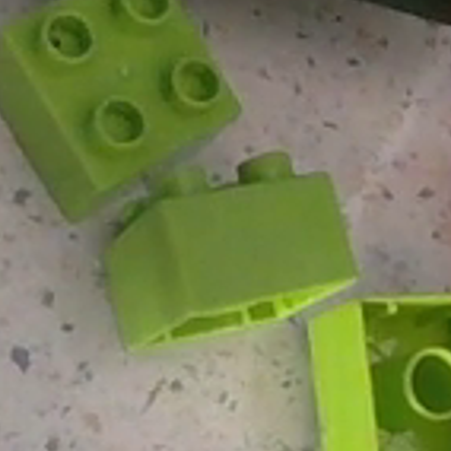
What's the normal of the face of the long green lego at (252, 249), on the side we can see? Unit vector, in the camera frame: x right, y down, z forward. (0.36, -0.27, -0.89)
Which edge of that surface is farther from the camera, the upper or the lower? upper
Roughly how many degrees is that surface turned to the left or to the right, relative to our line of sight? 23 degrees right
